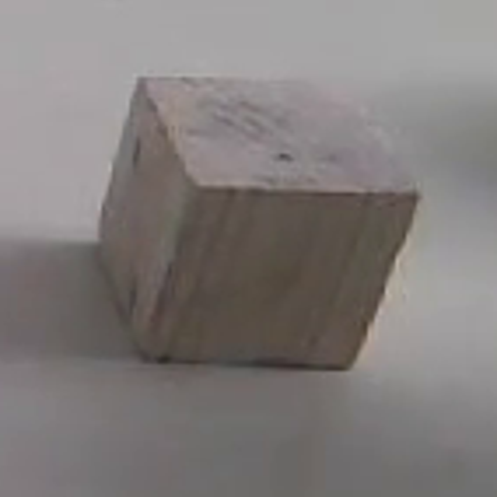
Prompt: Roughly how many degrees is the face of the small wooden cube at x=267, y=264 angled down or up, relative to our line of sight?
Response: 40° down.

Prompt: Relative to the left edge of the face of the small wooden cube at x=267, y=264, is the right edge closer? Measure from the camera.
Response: Nope.

